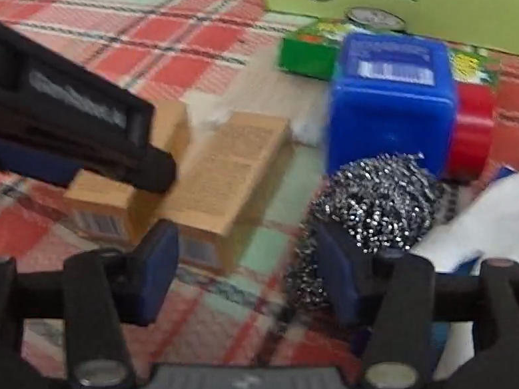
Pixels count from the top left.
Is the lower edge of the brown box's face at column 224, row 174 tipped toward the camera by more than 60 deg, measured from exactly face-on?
nope
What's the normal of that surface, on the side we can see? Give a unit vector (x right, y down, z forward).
[-0.06, -0.74, -0.67]
